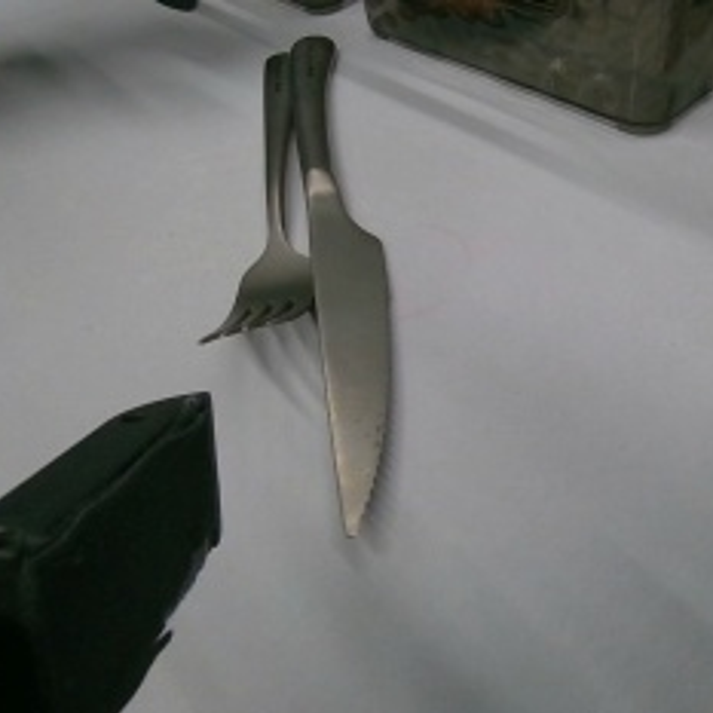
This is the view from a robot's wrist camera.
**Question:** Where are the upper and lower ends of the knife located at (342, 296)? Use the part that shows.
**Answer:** (299, 38) and (382, 532)

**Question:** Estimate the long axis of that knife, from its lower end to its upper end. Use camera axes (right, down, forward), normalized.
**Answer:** [-0.12, -0.73, 0.67]

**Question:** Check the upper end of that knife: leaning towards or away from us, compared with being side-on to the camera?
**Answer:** away

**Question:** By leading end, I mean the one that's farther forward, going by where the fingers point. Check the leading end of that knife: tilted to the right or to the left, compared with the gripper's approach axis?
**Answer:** left

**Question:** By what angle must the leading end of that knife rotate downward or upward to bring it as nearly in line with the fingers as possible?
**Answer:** turn it down by 32 deg

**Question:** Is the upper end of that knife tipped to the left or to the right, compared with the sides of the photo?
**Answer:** left

